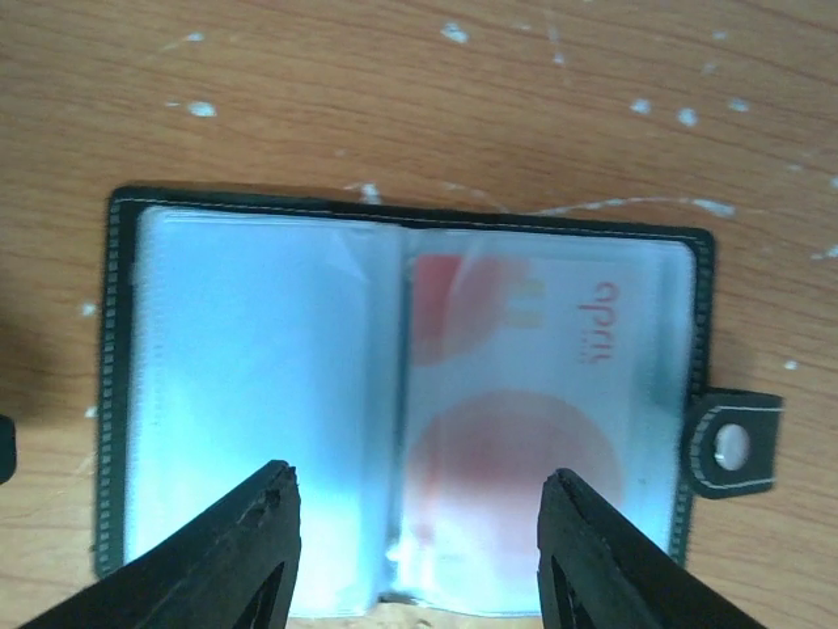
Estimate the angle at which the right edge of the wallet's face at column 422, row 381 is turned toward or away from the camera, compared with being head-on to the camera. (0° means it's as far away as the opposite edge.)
2° away
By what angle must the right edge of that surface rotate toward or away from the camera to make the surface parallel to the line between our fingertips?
turn it 3° toward the camera
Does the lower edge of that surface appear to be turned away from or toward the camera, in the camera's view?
away
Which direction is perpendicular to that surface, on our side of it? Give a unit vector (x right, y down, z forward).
[0.02, 0.08, -1.00]
